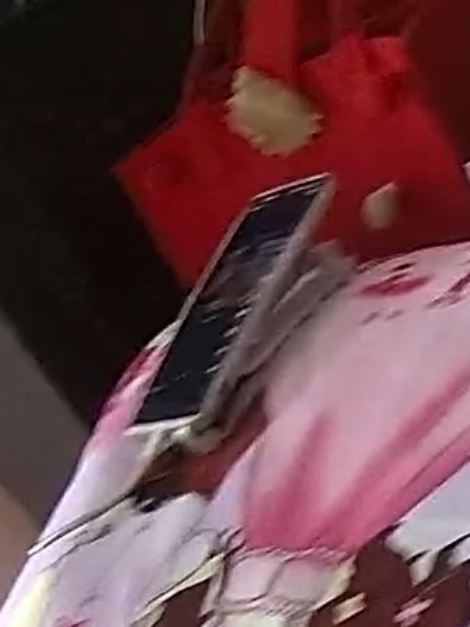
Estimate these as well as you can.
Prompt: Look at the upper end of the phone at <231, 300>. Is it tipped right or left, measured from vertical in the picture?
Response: right

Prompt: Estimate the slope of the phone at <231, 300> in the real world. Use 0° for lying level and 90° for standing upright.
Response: 13 degrees

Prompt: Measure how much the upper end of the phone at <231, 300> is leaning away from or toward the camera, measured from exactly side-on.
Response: 26 degrees away

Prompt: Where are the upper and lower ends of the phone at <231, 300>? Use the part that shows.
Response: <314, 167> and <161, 441>

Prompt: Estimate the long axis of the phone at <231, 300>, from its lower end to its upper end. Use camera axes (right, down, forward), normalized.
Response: [0.43, -0.80, 0.42]

